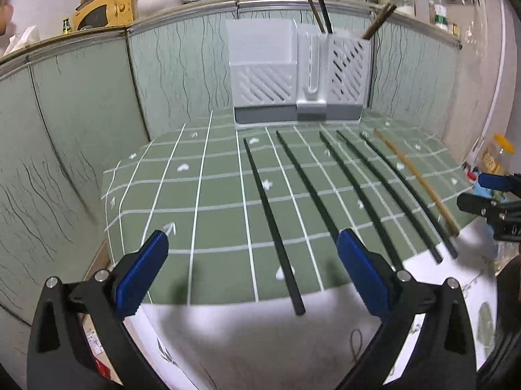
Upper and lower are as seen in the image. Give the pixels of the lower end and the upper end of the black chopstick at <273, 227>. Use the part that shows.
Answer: <301, 315> and <244, 138>
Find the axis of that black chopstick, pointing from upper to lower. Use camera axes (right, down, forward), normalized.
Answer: (0.21, 0.67, -0.71)
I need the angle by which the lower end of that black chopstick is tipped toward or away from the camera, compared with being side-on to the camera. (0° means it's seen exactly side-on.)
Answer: Toward by 45°.
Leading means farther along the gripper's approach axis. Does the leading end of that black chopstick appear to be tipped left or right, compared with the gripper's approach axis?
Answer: Left.
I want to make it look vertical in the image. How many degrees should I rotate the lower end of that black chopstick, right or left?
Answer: Turn it left by 18°.
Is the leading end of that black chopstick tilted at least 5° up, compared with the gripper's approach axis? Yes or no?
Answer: Yes.
